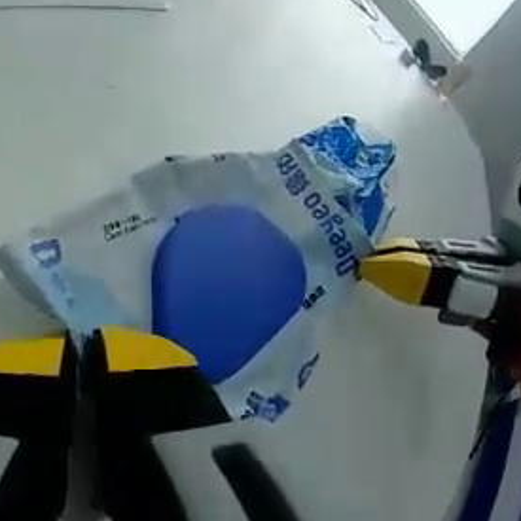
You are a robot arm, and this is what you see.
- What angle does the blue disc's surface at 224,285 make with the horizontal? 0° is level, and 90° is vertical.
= 5 degrees.
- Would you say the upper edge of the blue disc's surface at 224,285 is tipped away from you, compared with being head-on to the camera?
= Yes.
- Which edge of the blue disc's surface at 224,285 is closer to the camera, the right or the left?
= The left edge.
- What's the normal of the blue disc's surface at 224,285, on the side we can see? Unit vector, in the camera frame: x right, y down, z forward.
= [0.74, -0.28, -0.62]
